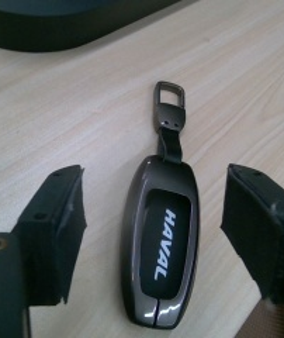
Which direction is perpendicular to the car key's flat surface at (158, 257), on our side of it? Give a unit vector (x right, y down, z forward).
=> [0.25, -0.37, -0.90]
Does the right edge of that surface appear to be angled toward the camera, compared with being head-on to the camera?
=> No
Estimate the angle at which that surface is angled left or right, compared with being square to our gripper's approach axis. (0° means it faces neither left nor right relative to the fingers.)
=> 15 deg right
